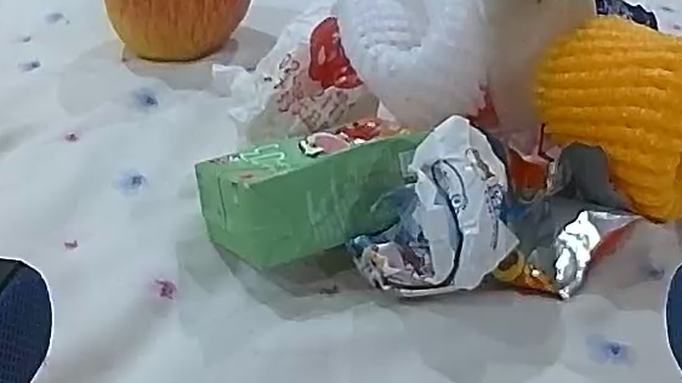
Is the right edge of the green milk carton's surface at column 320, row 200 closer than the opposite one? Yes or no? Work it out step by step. Normal (right, down, forward): (0.51, 0.09, -0.85)
Result: No.
